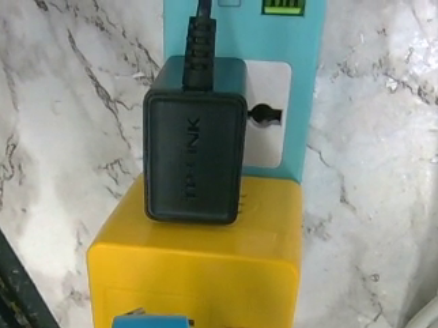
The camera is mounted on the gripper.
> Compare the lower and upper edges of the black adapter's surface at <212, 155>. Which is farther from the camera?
lower
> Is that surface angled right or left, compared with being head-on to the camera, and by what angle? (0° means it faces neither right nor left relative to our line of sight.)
8° left
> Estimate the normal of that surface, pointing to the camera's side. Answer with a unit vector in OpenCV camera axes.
x=-0.11, y=0.32, z=-0.94
